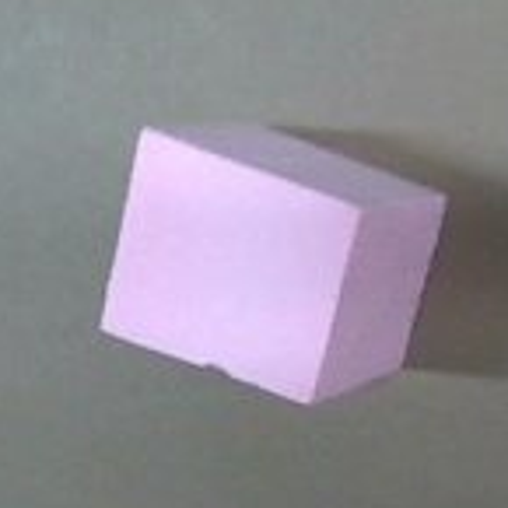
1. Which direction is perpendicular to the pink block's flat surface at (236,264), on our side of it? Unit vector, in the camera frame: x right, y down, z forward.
[-0.53, 0.12, -0.84]
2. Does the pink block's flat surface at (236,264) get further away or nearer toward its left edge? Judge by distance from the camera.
Further away.
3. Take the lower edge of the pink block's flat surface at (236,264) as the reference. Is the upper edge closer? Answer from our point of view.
Yes.
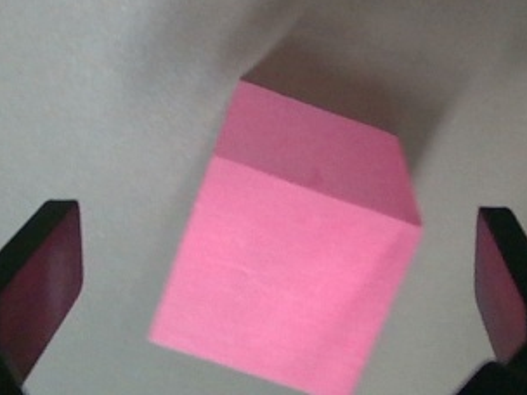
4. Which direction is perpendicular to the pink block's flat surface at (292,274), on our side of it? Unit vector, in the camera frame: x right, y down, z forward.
[-0.07, 0.47, -0.88]
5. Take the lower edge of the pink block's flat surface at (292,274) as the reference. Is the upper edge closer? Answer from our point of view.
Yes.
